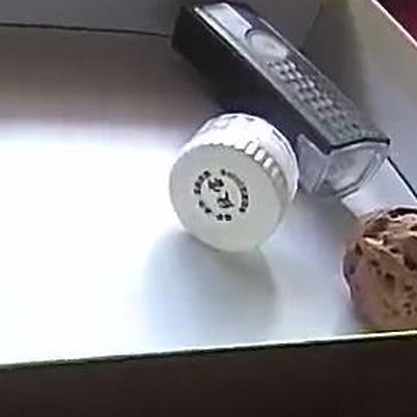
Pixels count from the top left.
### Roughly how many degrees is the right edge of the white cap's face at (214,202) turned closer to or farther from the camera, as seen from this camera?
21° closer to the camera

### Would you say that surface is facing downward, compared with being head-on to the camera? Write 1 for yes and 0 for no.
1

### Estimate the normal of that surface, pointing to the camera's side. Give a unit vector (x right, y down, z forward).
(-0.33, 0.41, -0.85)

